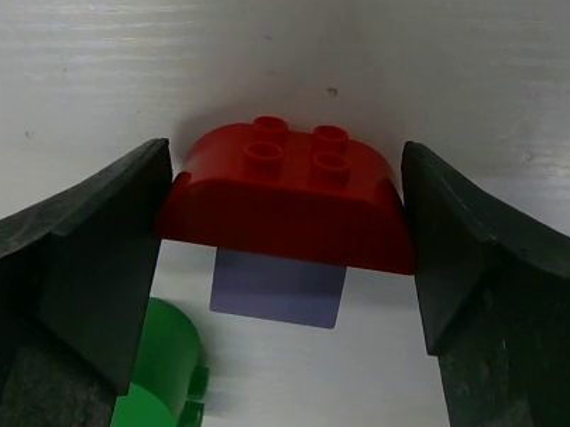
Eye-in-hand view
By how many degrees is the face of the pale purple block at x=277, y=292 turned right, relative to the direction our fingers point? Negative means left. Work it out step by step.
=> Normal (right, down, forward): (-0.08, 0.49, -0.87)
Fingers: (0.03, -0.89, 0.45)
Result: -3
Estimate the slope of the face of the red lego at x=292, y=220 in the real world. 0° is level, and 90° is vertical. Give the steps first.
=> Normal (right, down, forward): (-0.08, 0.43, -0.90)
Up: (-0.08, 0.53, -0.85)
Result: 6 deg
